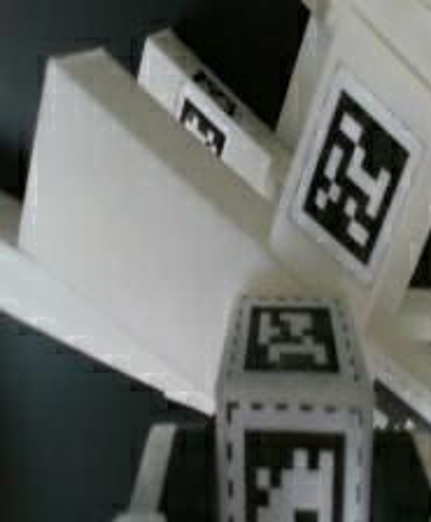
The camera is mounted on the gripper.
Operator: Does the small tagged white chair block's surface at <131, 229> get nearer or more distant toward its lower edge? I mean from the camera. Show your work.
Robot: Normal (right, down, forward): x=-0.14, y=0.33, z=-0.93
Result: More distant
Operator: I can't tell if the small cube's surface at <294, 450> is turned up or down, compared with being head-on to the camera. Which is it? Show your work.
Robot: Normal (right, down, forward): x=-0.16, y=0.30, z=-0.94
Result: Down
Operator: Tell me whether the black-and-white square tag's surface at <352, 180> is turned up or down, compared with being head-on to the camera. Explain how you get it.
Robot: Normal (right, down, forward): x=-0.15, y=0.35, z=-0.92
Result: Down
